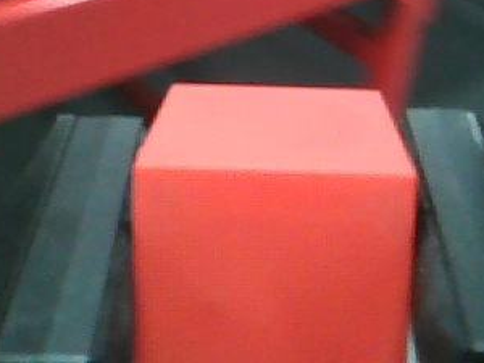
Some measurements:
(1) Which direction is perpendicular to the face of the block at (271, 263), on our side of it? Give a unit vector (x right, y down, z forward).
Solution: (-0.02, 0.45, -0.89)
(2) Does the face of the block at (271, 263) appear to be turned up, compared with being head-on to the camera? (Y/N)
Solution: N
